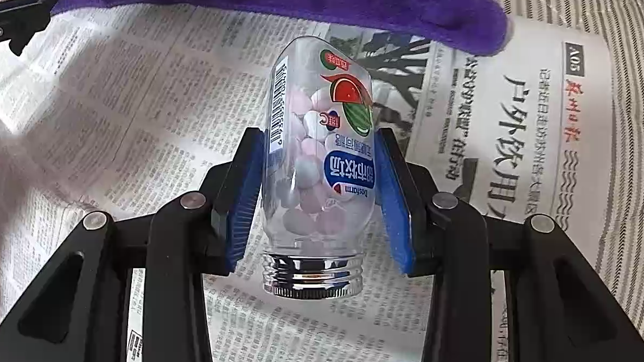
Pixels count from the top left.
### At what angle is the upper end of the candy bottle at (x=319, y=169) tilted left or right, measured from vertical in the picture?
2 degrees right

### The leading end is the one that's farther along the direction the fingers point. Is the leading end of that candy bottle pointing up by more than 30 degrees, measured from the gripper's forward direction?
Yes

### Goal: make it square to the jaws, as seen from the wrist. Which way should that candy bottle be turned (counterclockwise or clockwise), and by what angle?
Turn it 2 degrees counterclockwise

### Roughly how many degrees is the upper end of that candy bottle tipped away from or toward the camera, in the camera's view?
3 degrees away

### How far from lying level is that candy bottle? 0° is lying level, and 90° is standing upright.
10 degrees

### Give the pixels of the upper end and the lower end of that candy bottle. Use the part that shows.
(x=322, y=36) and (x=315, y=299)

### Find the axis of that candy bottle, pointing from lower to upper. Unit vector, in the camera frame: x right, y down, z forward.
[0.02, -1.00, 0.01]

